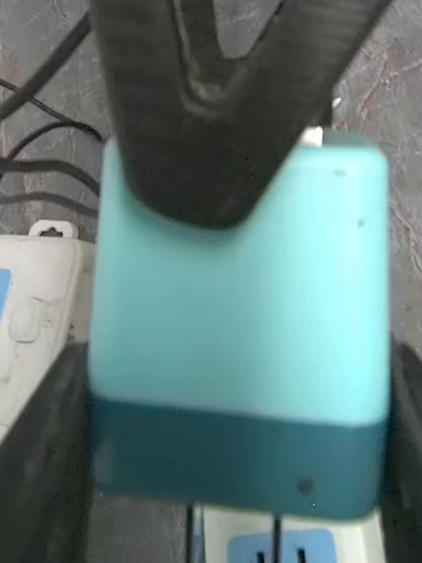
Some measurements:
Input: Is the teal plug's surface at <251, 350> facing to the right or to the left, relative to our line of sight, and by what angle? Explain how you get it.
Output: Normal (right, down, forward): [-0.14, 0.26, -0.96]
Result: 5 degrees left.
